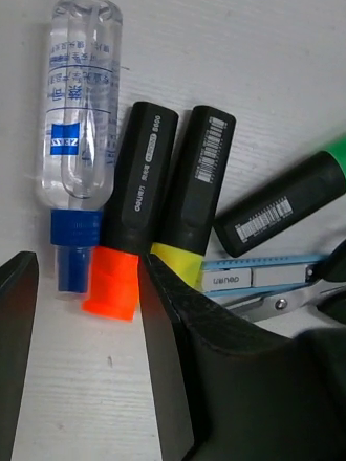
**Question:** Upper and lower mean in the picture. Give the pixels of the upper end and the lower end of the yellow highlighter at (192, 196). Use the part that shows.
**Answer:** (216, 108) and (169, 280)

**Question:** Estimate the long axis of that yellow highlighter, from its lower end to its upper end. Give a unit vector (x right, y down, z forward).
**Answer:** (0.27, -0.96, 0.09)

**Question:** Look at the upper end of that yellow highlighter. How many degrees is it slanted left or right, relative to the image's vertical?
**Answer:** 15 deg right

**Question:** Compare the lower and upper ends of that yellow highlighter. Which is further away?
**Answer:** the upper end

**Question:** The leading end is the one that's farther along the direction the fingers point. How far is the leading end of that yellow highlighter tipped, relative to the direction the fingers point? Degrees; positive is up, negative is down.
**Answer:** 34

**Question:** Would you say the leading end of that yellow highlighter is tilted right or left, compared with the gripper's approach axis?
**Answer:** right

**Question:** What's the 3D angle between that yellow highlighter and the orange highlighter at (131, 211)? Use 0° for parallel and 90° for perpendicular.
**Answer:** 2 deg

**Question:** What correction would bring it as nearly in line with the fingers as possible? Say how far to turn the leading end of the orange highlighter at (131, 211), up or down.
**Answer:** turn it 36 deg down

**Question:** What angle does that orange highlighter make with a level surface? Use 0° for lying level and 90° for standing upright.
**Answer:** 2 deg

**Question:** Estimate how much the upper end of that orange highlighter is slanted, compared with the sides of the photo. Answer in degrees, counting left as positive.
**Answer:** -15

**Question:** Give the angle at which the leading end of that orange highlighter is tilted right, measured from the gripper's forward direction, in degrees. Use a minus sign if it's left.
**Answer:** 19

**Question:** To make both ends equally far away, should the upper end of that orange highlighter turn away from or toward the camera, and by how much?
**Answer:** turn it 5 deg toward the camera

